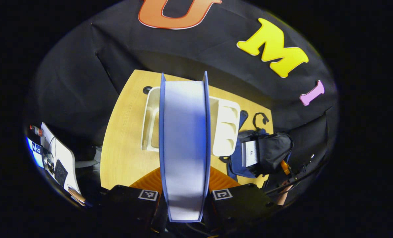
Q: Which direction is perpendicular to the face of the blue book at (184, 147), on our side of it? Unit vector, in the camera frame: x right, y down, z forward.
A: x=0.11, y=-0.19, z=-0.98
